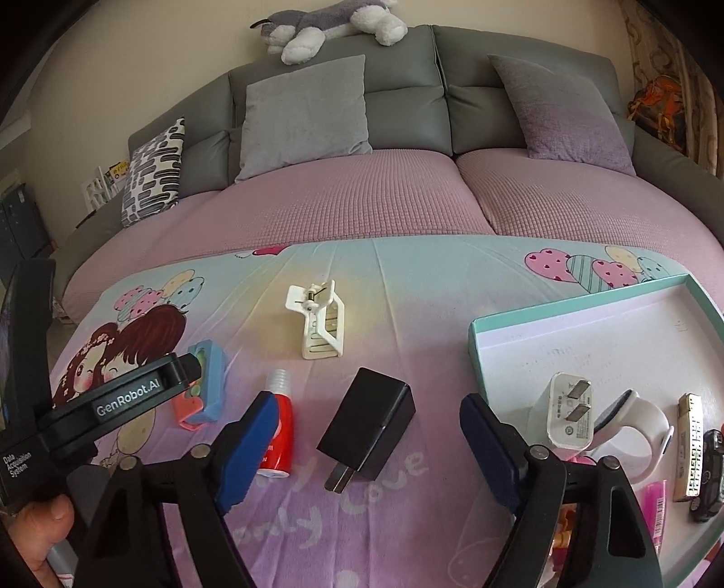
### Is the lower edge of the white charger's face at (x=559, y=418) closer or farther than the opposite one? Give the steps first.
Normal (right, down, forward): (-0.24, -0.72, -0.65)
Result: Closer

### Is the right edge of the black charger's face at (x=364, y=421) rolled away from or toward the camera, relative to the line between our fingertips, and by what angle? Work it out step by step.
Normal (right, down, forward): (-0.24, -0.66, -0.72)
Line between the fingertips: (1.00, 0.00, -0.01)
Result: Toward the camera by 13°

